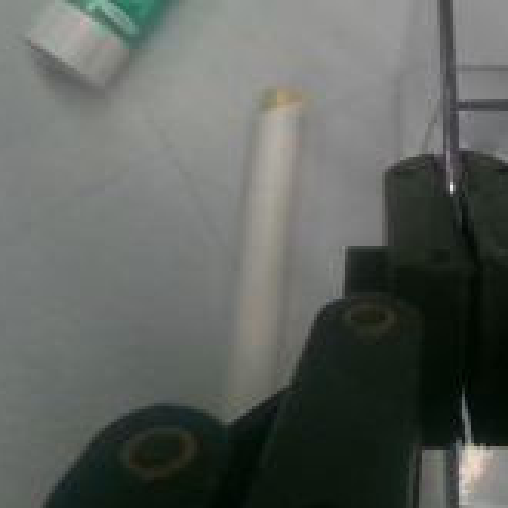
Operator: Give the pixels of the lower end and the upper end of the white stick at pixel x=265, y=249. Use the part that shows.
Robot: x=247, y=421 and x=282, y=87
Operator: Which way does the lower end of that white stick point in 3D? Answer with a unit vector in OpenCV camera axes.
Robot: x=-0.09, y=0.99, z=-0.05
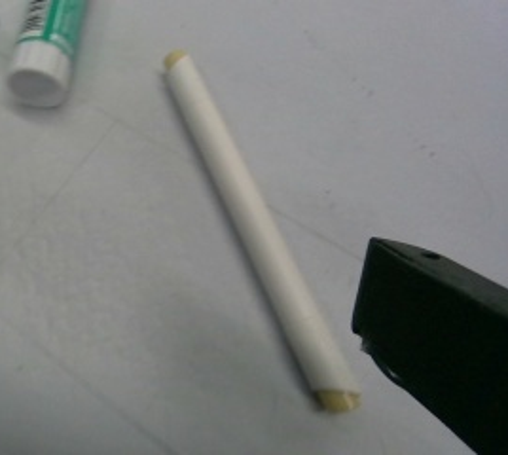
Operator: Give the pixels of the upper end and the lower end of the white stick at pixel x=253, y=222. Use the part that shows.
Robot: x=171, y=54 and x=344, y=411
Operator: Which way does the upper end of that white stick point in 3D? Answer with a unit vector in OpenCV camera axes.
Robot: x=-0.41, y=-0.89, z=0.21
